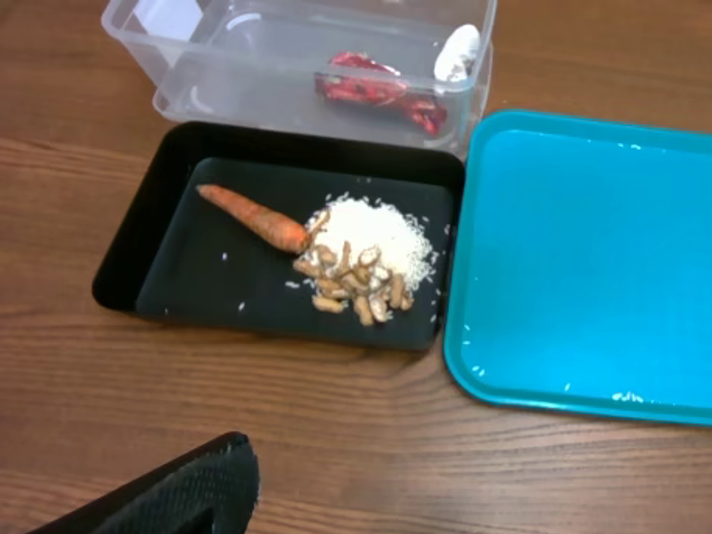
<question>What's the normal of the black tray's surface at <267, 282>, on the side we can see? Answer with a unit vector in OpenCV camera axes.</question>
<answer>(-0.15, -0.46, -0.87)</answer>
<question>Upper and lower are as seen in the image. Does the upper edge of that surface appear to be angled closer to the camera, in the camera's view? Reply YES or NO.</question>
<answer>NO</answer>
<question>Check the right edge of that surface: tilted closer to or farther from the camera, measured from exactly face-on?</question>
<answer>Closer</answer>
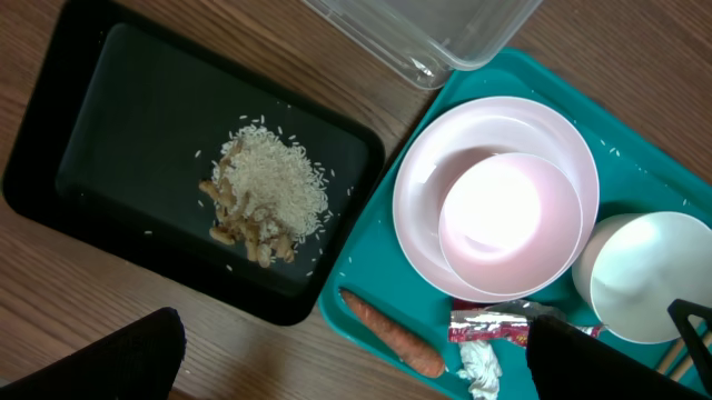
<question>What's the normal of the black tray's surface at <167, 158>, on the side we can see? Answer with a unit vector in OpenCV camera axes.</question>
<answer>(0.03, 0.17, -0.99)</answer>
